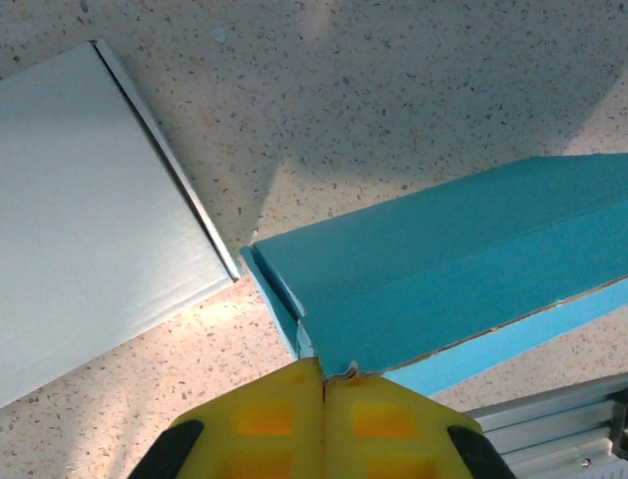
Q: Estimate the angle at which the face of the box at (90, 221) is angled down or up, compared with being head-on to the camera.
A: 14° down.
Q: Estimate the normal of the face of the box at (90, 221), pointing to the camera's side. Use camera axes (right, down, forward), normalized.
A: x=0.21, y=0.27, z=-0.94
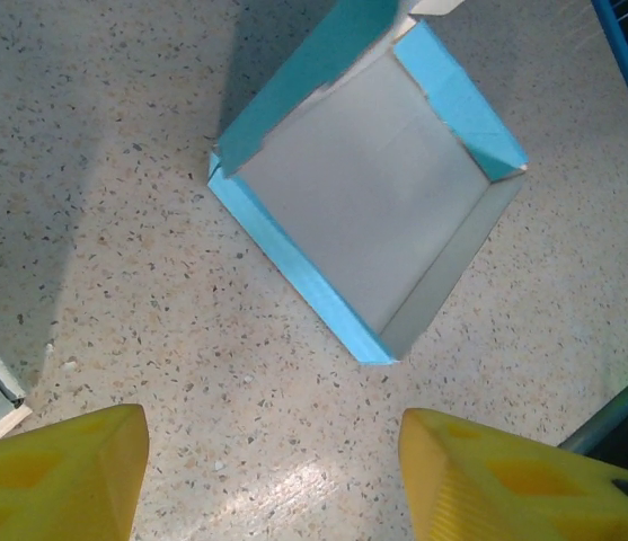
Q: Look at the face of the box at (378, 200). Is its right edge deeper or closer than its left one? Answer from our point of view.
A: Deeper.
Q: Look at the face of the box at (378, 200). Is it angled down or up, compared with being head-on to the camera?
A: Up.
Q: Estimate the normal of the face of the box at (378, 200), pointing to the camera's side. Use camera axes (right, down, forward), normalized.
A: x=0.53, y=-0.22, z=-0.82
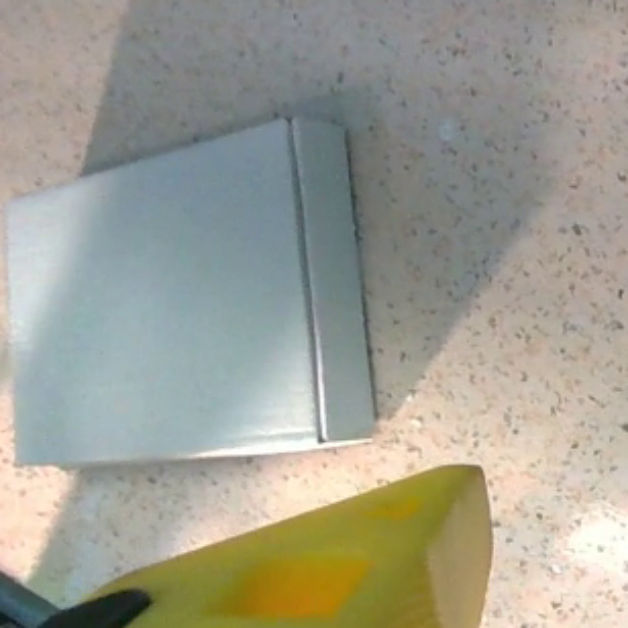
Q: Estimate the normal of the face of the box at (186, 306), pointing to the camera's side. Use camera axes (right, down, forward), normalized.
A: x=-0.72, y=0.06, z=-0.69
